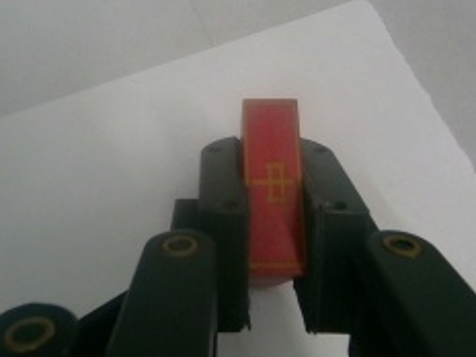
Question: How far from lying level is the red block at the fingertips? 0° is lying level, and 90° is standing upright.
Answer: 4 degrees

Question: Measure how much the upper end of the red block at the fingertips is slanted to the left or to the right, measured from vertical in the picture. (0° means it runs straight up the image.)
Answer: 2 degrees to the left

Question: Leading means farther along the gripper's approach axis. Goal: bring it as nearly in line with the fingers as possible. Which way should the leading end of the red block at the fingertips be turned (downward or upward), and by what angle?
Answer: Turn it 49 degrees downward

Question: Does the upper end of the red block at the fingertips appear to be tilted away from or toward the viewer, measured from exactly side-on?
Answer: Away from the viewer

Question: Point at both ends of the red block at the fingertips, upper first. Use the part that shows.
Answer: <271, 98> and <277, 284>

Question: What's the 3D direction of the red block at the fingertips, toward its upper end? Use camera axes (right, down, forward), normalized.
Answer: x=0.00, y=-0.94, z=0.34

